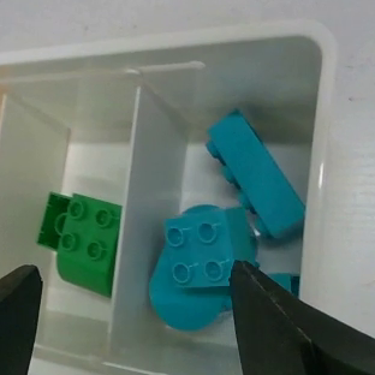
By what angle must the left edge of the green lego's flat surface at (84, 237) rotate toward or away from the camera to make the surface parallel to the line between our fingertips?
turn it toward the camera by 27 degrees
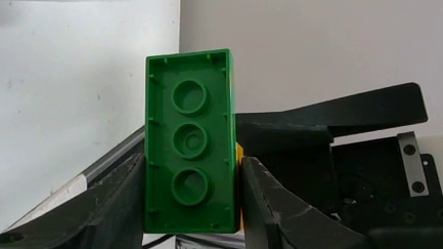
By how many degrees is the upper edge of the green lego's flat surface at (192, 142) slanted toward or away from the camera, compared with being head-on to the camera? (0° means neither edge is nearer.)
away by 12 degrees
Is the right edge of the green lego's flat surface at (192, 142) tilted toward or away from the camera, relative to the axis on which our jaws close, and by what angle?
toward by 9 degrees
